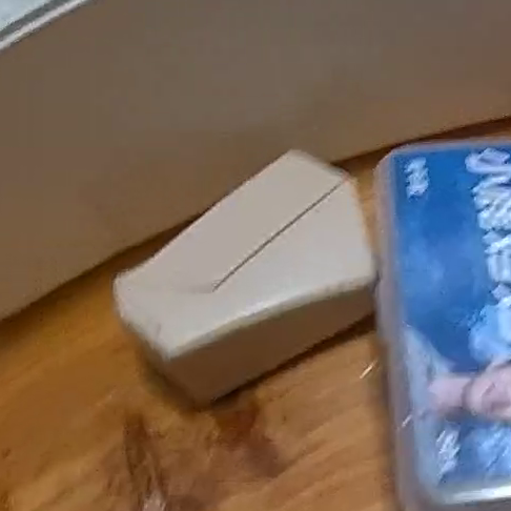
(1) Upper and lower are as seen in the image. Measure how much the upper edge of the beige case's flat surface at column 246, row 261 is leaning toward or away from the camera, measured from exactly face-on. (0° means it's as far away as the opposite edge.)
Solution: away by 38 deg
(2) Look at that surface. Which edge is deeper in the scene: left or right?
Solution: left
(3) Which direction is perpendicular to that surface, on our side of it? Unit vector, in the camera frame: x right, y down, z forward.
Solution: [-0.20, -0.61, -0.76]
